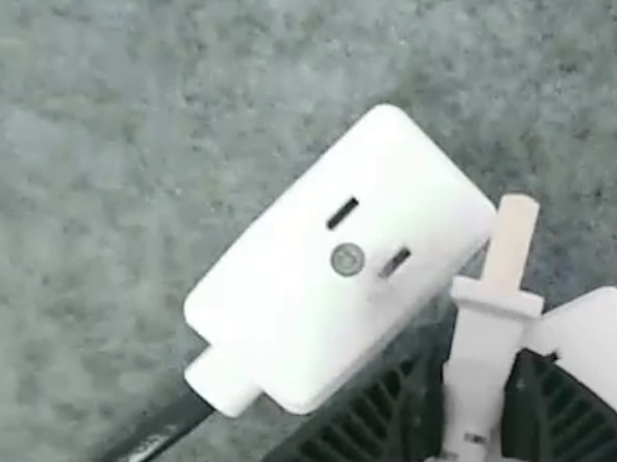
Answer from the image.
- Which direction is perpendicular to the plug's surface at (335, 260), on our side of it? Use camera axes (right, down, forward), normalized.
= (-0.14, 0.00, -0.99)
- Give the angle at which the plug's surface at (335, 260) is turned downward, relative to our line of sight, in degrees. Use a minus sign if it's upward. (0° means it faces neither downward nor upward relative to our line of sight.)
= 2
